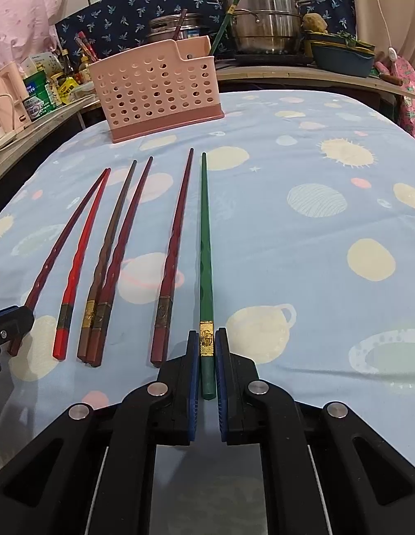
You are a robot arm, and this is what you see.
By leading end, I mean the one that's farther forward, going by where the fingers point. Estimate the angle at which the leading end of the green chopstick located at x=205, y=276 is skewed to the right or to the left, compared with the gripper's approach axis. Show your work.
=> Ends: upper x=203, y=152; lower x=208, y=400
Axis, lower to upper (right, down, forward): [-0.02, -0.76, 0.65]
Fingers: [0.00, -0.22, 0.98]
Result: To the left by 2°.
